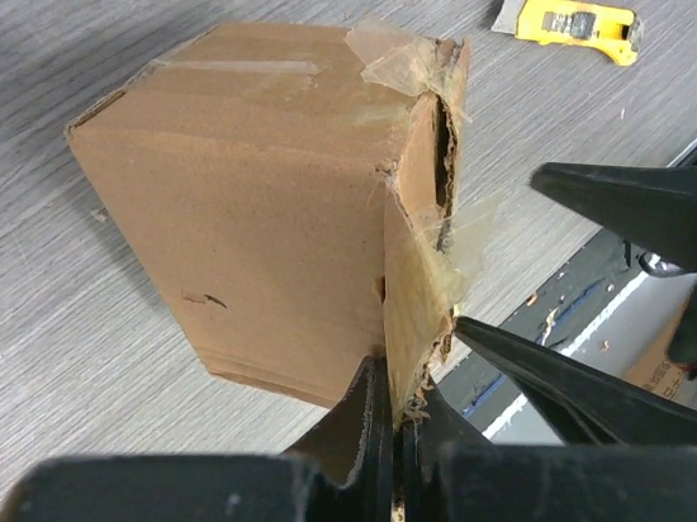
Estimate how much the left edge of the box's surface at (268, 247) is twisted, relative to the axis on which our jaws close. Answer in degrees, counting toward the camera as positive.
-19

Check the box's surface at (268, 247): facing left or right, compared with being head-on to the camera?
left

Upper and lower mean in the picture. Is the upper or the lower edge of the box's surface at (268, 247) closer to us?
the upper edge

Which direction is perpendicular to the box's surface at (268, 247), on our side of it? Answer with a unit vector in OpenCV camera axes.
(-0.39, 0.66, -0.64)

